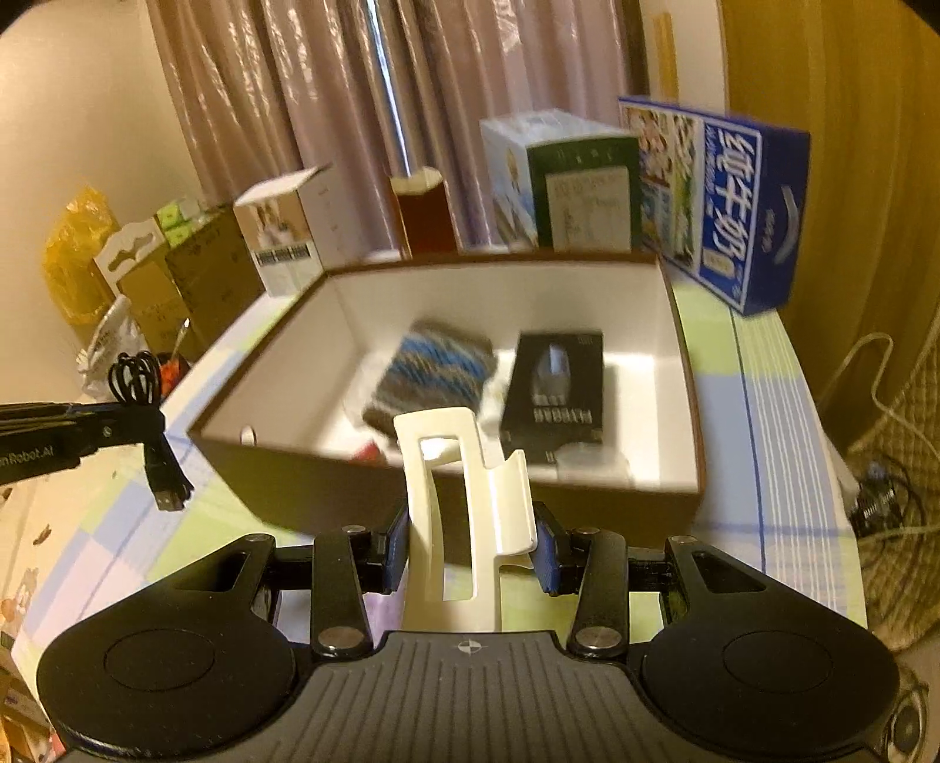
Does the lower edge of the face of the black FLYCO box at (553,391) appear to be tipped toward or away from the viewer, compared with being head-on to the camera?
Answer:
toward
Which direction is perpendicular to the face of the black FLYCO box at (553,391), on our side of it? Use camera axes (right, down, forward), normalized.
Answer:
(-0.21, -0.73, -0.65)
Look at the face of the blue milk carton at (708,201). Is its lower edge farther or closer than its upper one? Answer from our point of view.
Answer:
farther
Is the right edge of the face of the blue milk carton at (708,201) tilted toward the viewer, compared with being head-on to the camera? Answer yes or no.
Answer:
yes
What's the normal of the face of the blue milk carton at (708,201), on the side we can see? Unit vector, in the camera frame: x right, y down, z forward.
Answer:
(-0.95, 0.30, -0.08)
